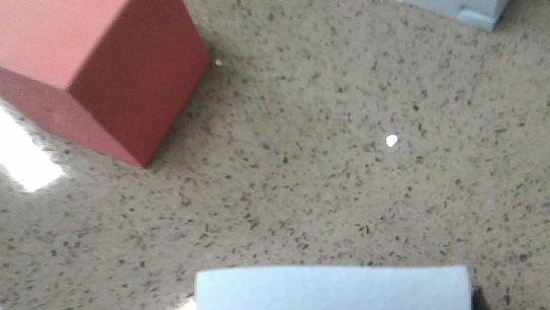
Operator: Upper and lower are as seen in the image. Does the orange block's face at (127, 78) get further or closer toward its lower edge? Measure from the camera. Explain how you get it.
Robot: Normal (right, down, forward): (0.87, 0.33, -0.37)
Result: Further
